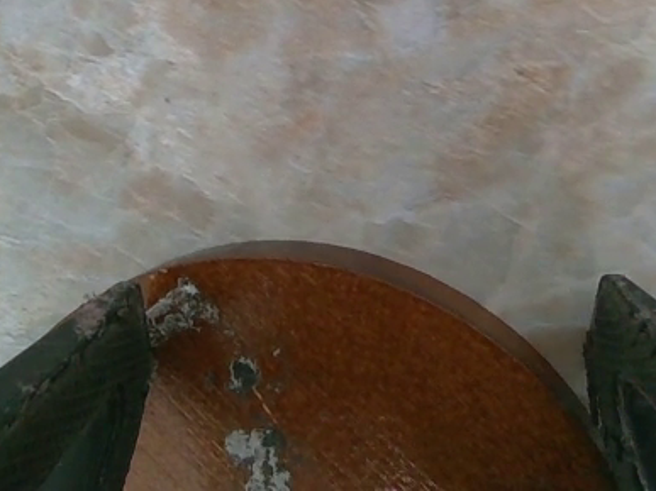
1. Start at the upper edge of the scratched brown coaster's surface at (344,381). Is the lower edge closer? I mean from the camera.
no
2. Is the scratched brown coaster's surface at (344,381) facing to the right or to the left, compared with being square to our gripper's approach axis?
left
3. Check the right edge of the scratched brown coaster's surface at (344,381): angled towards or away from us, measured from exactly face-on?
towards
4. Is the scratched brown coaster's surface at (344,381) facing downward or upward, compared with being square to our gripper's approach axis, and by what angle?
up by 29°
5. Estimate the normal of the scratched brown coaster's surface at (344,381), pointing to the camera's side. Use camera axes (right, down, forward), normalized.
x=-0.22, y=0.20, z=-0.95
